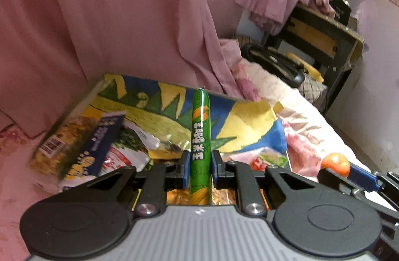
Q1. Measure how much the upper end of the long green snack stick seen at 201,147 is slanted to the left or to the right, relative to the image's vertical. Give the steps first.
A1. Ends: upper 202,88; lower 200,204
Result: right by 1°

